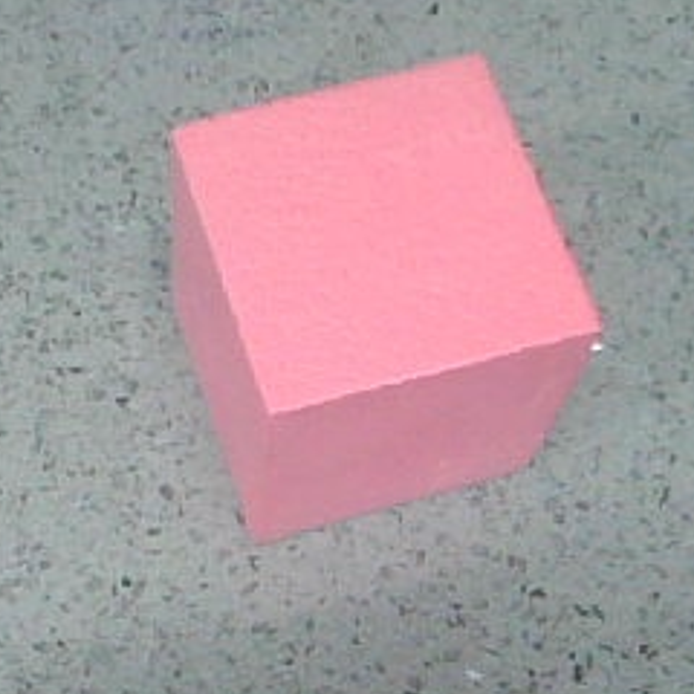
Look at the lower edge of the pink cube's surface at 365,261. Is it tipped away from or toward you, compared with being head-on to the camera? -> Toward
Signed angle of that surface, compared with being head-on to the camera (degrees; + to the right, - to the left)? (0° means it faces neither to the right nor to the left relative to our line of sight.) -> 7
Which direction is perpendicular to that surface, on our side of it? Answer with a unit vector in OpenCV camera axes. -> (0.10, -0.48, -0.87)
